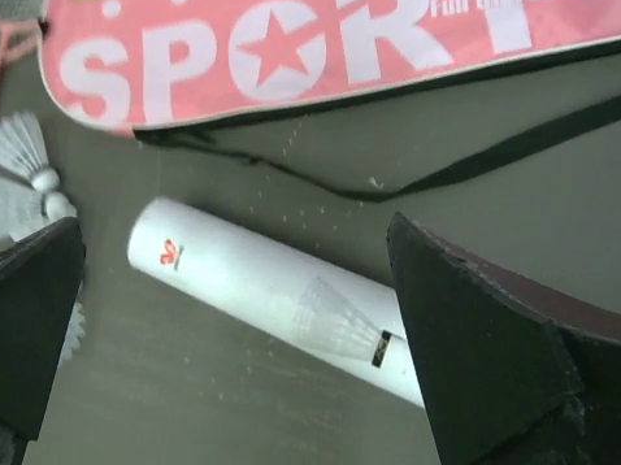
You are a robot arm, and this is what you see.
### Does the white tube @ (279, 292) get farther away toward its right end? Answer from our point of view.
Nope.

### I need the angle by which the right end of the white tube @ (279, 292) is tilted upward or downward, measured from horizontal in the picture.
26° downward.

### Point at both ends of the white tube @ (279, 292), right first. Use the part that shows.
(437, 370) and (136, 220)

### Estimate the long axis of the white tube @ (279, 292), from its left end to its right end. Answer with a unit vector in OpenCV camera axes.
[0.89, 0.38, -0.23]

